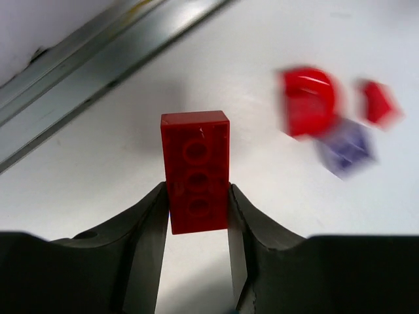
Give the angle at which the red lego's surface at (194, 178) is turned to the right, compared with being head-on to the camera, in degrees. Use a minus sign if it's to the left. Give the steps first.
Normal (right, down, forward): (0.10, 0.38, -0.92)
Result: 3
